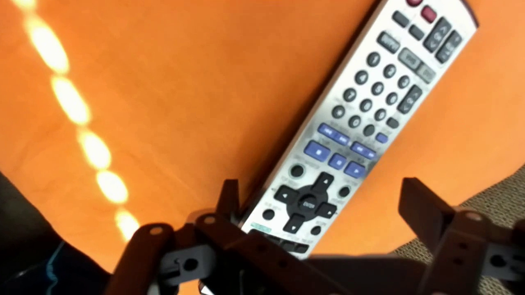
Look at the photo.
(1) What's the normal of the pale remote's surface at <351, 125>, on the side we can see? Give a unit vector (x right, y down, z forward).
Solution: (0.24, 0.42, -0.87)
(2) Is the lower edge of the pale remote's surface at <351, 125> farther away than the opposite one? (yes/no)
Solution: Yes.
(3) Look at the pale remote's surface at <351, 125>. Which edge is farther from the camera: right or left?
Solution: Right.
